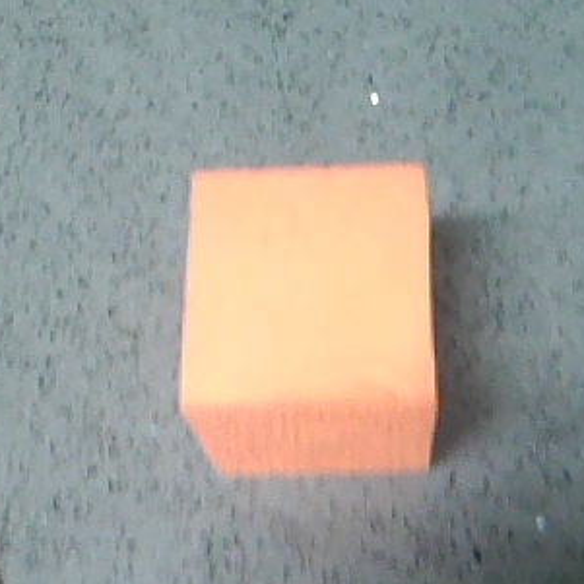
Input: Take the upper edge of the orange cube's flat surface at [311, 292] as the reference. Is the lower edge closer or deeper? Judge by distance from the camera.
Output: Closer
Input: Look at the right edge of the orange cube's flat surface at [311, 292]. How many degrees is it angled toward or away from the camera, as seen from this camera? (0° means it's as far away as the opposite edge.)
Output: 4° toward the camera
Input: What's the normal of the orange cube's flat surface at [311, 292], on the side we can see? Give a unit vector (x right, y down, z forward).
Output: x=-0.08, y=-0.43, z=-0.90
